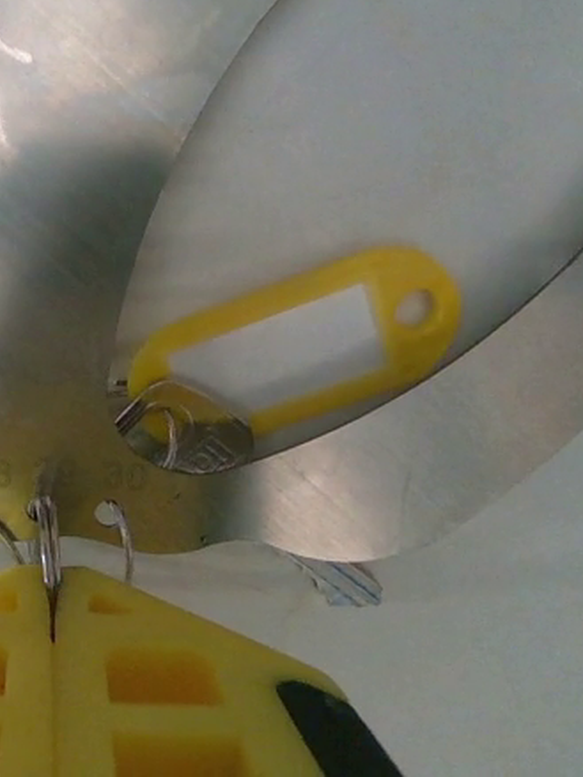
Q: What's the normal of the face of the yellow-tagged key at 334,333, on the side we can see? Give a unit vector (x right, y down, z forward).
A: x=0.24, y=0.27, z=-0.93
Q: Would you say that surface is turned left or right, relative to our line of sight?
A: Right.
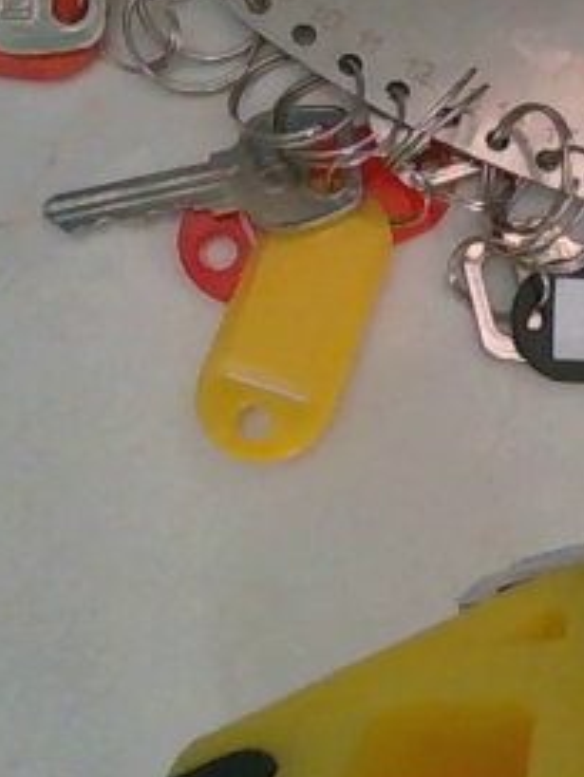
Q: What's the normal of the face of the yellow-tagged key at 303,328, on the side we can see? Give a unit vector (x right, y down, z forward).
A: x=-0.02, y=-0.02, z=-1.00
